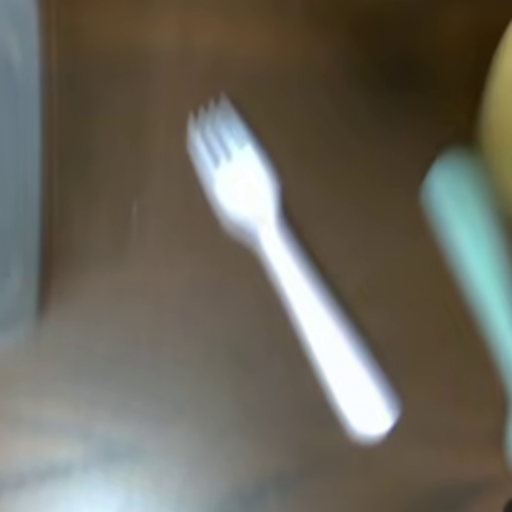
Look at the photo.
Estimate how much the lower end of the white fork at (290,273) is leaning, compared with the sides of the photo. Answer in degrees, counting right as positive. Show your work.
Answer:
Ends: lower (383,438); upper (199,111)
Result: 29
